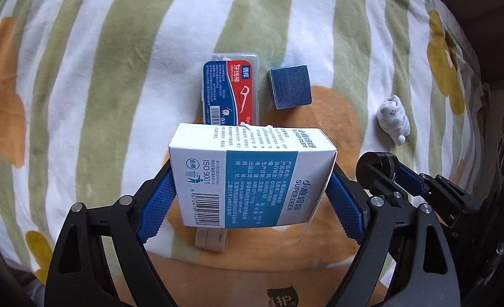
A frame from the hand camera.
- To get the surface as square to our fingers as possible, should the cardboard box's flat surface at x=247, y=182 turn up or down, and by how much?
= Turn it 5° up
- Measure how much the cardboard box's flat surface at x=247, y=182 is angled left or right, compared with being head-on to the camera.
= 4° right
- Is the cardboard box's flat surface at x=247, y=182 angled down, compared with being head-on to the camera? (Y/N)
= Y
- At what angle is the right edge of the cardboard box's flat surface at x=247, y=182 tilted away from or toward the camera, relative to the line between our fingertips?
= 4° away from the camera
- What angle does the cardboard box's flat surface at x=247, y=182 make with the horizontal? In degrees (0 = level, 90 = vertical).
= 25°
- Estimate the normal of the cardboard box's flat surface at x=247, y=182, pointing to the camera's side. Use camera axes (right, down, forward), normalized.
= [0.08, 0.53, -0.84]
